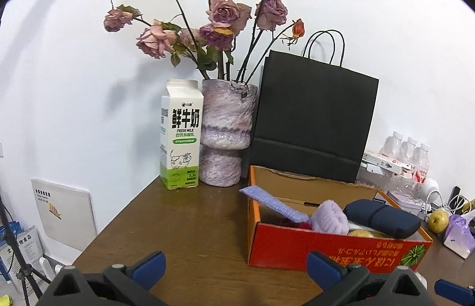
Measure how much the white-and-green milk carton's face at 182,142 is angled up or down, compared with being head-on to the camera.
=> down by 13°
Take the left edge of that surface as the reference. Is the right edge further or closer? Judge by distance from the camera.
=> further
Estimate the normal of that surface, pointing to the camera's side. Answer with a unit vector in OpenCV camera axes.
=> [0.52, 0.27, -0.81]
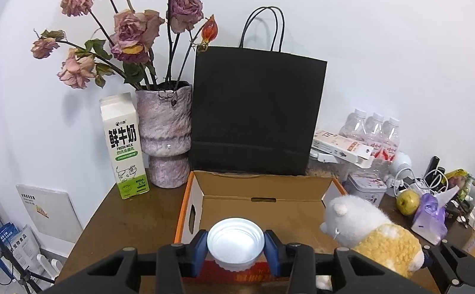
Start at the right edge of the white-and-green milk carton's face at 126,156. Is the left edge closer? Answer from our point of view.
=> yes
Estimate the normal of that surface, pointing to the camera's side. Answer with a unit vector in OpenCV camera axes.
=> [0.59, 0.36, -0.72]
